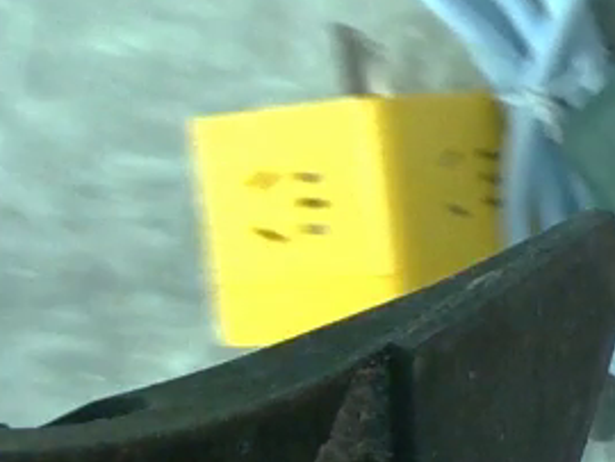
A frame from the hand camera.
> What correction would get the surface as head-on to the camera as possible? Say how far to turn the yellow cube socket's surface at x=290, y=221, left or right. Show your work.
Normal (right, down, forward): x=-0.72, y=0.16, z=-0.67
Result: Turn it right by 48 deg
